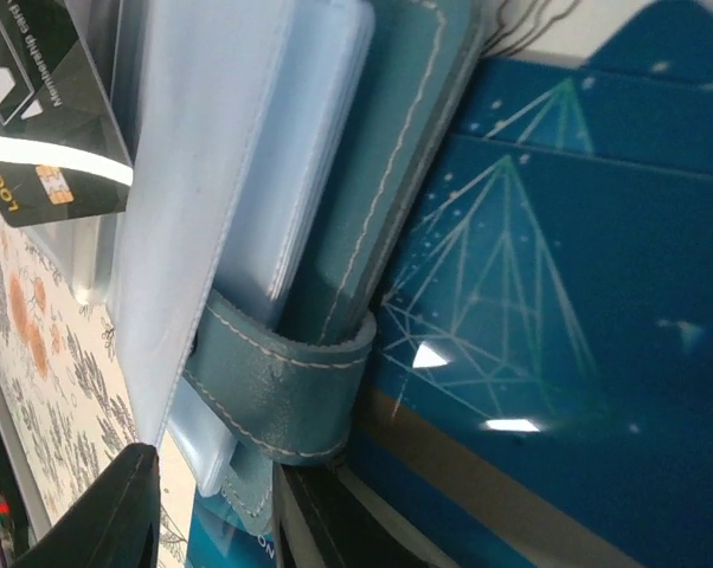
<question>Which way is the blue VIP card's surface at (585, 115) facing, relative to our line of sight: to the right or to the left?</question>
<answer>To the left</answer>
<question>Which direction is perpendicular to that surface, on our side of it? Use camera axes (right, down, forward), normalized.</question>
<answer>(-0.65, 0.13, -0.74)</answer>
